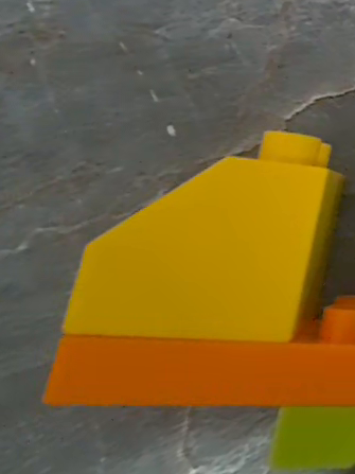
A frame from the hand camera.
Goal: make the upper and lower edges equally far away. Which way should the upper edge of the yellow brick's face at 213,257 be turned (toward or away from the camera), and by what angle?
Turn it 1° toward the camera
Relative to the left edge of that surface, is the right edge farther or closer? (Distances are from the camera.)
Closer
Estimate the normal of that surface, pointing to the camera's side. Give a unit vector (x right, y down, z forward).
(-0.24, -0.05, -0.97)
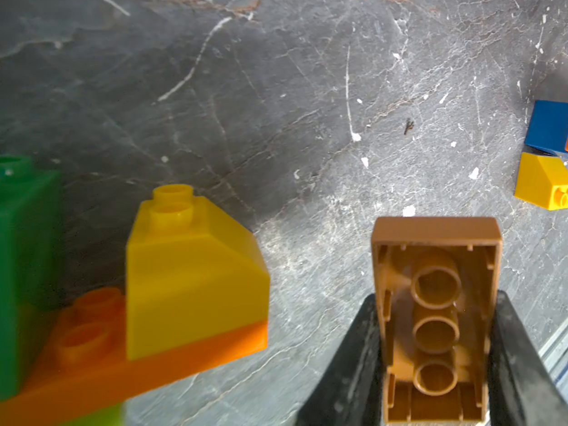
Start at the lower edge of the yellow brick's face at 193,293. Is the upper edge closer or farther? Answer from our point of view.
Closer
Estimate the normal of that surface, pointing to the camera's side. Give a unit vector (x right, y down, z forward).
(0.23, 0.32, -0.92)
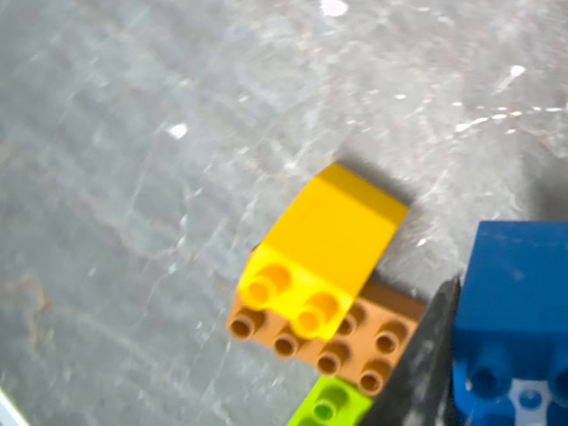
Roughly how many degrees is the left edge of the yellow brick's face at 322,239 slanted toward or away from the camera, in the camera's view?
8° away
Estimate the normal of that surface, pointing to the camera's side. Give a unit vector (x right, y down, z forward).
(-0.21, -0.17, -0.96)
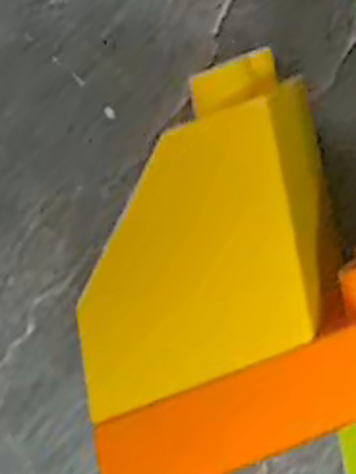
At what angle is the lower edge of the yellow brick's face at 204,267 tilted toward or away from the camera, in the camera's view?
7° away
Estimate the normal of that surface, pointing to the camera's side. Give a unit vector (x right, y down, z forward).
(-0.25, 0.10, -0.96)
